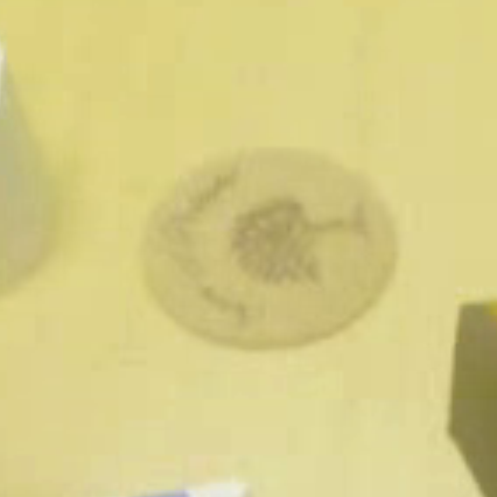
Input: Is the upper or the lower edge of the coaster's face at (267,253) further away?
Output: Upper
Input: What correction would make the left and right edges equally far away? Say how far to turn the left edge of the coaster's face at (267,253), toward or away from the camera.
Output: Turn it toward the camera by 3 degrees
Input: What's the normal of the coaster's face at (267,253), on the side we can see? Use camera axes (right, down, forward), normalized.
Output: x=-0.06, y=-0.46, z=-0.89
